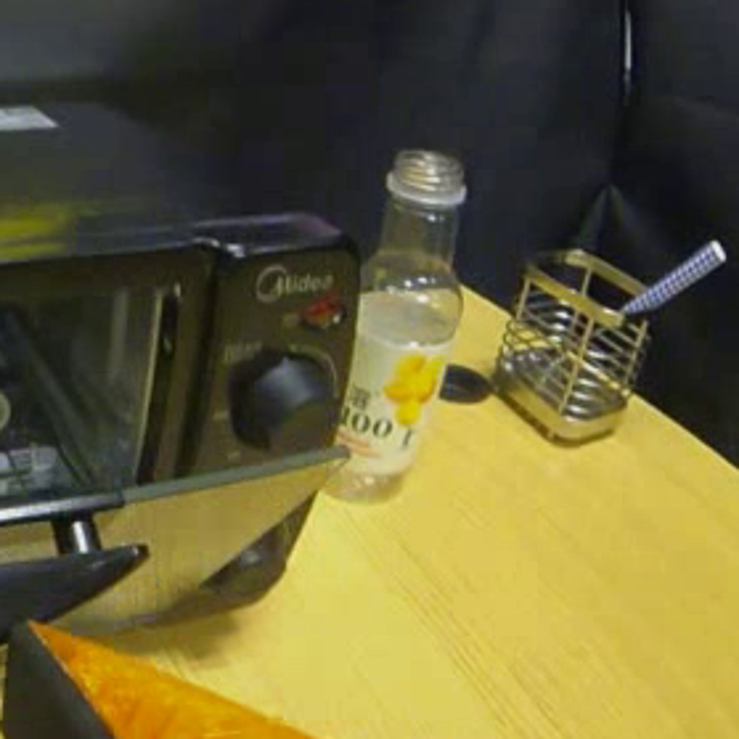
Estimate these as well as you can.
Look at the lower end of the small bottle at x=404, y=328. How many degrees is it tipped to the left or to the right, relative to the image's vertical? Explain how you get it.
Ends: lower x=359, y=503; upper x=427, y=150
Result: 11 deg left
